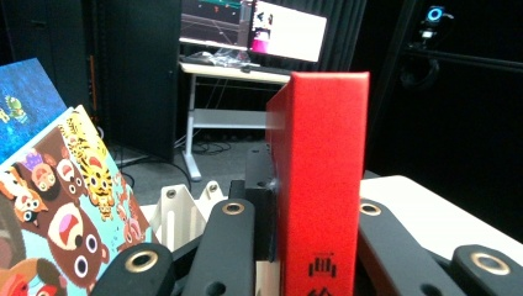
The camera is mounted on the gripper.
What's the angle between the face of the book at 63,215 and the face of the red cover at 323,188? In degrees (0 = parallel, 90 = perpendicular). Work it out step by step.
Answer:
Normal (right, down, forward): (0.94, -0.32, 0.12)
Other normal: (-0.01, 0.14, -0.99)
Result: 80°.
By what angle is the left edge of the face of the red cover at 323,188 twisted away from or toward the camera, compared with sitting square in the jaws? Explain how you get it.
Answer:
Normal (right, down, forward): (-0.01, 0.14, -0.99)
Line between the fingertips: (1.00, 0.00, 0.00)
Result: Away by 1°.
